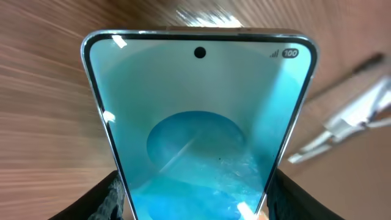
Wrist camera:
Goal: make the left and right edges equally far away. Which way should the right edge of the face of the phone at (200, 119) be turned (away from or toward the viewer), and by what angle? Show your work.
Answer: Normal (right, down, forward): [-0.02, 0.51, -0.86]
Result: 0 degrees
